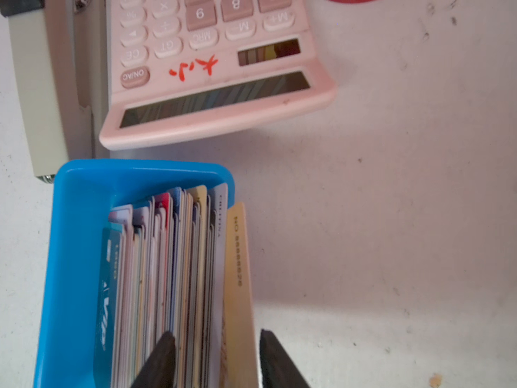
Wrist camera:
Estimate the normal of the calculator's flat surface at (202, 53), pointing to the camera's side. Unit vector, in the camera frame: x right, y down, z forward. x=0.03, y=-0.27, z=-0.96
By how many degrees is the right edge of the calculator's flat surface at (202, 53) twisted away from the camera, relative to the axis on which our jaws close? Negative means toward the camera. -9
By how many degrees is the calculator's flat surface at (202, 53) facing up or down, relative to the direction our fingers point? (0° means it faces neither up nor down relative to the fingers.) 39° up
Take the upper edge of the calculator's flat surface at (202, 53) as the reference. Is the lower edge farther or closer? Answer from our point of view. closer
